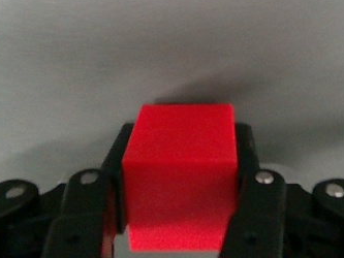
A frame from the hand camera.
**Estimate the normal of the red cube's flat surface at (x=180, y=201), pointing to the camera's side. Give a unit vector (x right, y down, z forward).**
(-0.07, 0.51, -0.86)

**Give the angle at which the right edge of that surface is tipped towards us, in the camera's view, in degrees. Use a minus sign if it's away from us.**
3

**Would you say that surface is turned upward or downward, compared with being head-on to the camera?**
Down.

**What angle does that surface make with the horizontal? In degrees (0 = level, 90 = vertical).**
2°.

